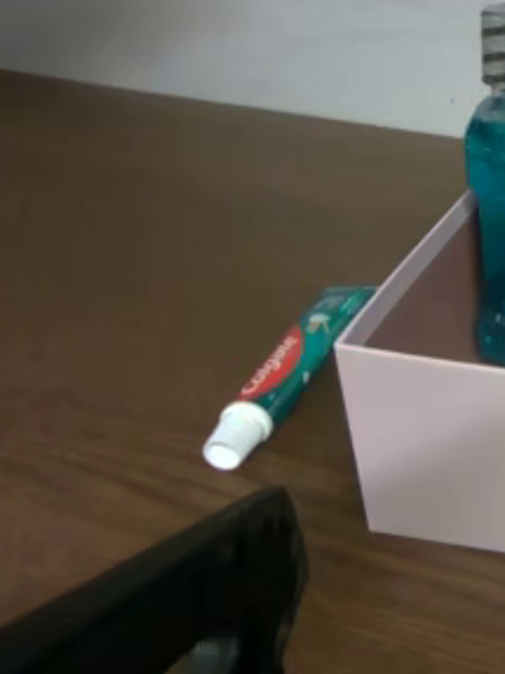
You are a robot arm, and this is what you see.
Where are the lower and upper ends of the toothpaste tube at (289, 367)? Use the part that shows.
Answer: (213, 465) and (359, 278)
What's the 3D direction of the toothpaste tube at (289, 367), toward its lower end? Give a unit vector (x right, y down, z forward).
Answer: (-0.43, 0.53, -0.73)
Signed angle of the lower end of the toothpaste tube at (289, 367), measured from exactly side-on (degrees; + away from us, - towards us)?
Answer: -47
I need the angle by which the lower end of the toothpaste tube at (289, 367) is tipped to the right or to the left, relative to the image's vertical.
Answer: Left by 38°
